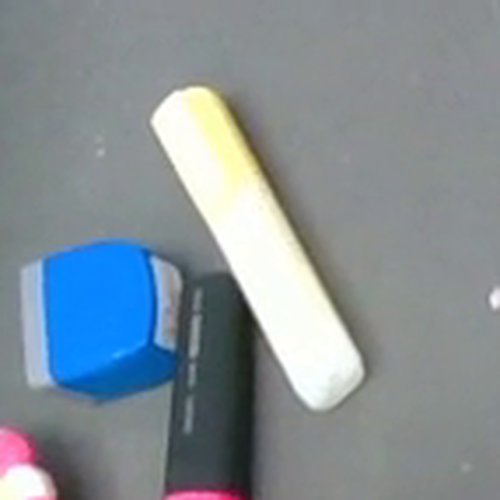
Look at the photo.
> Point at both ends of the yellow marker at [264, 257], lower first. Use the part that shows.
[343, 403] and [175, 92]
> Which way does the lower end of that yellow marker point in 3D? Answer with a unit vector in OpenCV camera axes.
[0.31, 0.70, -0.65]
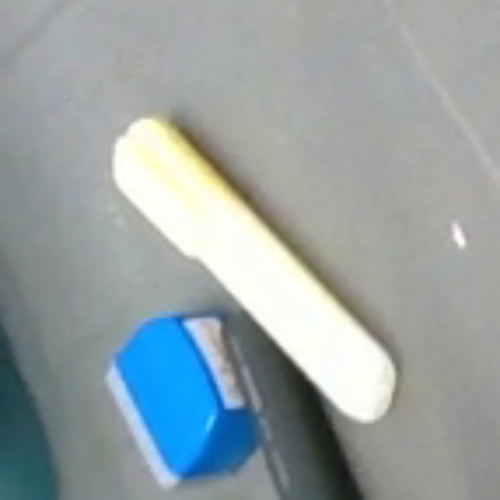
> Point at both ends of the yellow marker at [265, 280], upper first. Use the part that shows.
[119, 134] and [392, 407]
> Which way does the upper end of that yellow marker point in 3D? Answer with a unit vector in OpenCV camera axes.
[-0.48, -0.54, 0.69]
